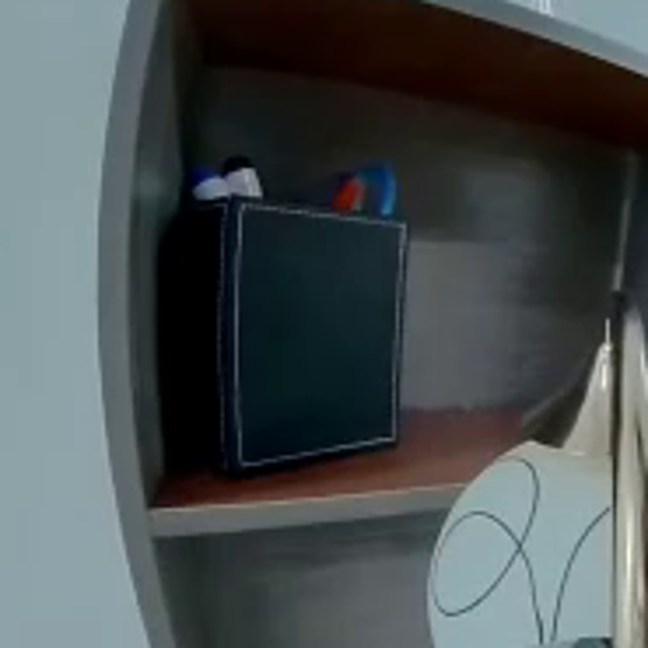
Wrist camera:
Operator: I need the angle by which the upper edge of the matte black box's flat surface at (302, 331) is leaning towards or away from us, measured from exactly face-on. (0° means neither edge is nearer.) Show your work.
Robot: Normal (right, down, forward): (0.40, 0.09, -0.91)
Result: Towards by 6 degrees.
